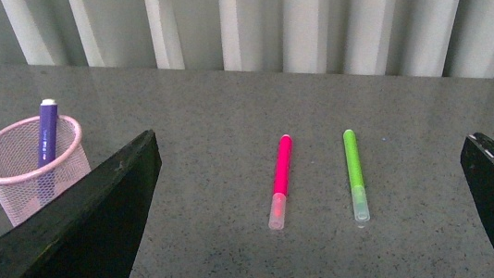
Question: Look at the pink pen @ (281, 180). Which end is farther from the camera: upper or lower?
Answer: the upper end

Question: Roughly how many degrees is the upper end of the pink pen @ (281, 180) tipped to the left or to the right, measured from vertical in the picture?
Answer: 7° to the right

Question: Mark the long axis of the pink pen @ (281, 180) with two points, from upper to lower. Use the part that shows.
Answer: (286, 134) and (275, 229)

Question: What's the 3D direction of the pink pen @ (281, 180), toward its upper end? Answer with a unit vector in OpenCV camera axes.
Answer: (0.16, -0.67, 0.72)

